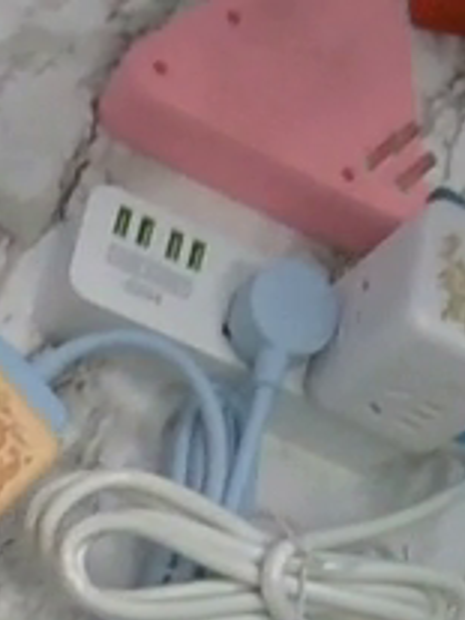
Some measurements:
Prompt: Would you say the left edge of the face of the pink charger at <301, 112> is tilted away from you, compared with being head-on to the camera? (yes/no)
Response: no

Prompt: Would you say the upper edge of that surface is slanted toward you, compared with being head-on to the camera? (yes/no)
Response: no

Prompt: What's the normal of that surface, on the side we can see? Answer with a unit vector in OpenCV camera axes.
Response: x=0.51, y=-0.42, z=-0.75

